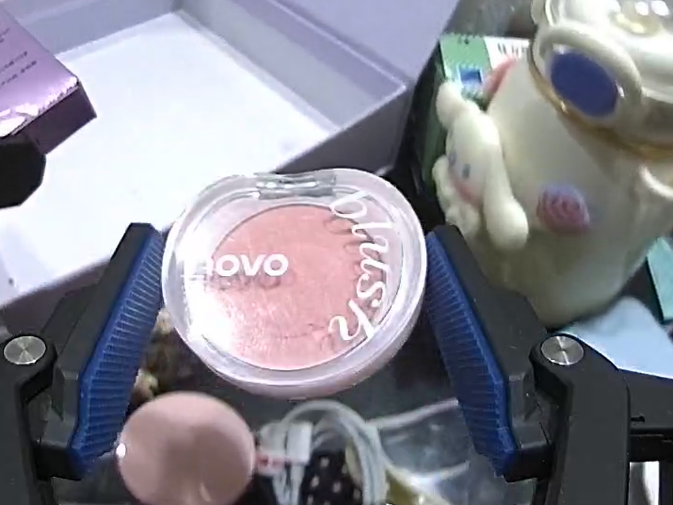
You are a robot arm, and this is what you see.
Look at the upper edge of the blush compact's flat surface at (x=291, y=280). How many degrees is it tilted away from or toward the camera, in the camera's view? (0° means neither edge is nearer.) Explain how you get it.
Normal (right, down, forward): (-0.08, -0.43, -0.90)
Result: 23 degrees away from the camera
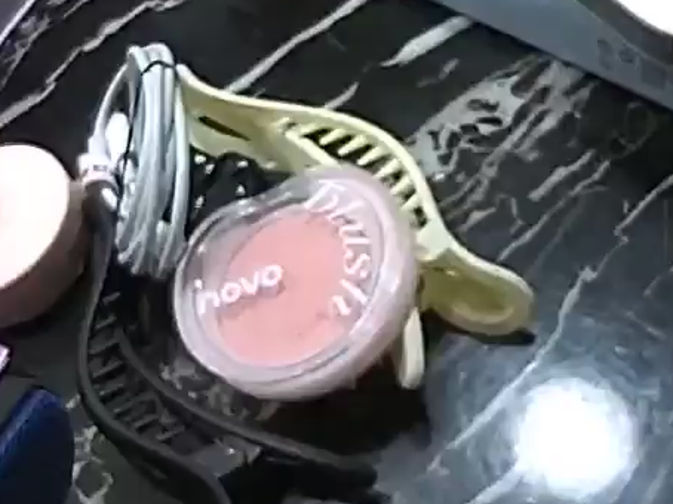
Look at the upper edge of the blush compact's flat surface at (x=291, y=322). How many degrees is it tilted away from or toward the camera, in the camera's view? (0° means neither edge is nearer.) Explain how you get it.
Normal (right, down, forward): (-0.41, -0.45, -0.79)
Result: 26 degrees away from the camera
